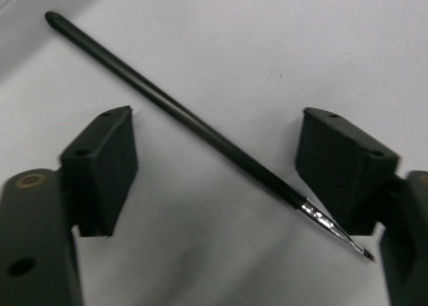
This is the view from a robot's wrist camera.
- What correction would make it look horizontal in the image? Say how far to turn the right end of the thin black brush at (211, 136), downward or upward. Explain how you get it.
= Ends: right (374, 258); left (46, 13)
Result: Turn it up by 37 degrees
